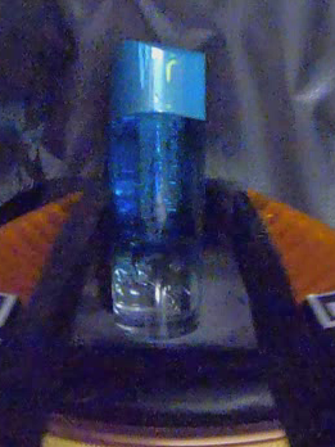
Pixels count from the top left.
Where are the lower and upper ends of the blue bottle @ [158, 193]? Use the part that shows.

[157, 338] and [161, 42]

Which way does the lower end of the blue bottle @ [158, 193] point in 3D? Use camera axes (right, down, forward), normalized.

x=-0.01, y=0.99, z=0.17

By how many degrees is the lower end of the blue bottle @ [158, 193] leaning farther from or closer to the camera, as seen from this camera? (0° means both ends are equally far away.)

6 degrees farther from the camera

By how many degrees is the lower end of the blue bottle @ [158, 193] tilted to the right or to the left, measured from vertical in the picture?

1 degree to the left

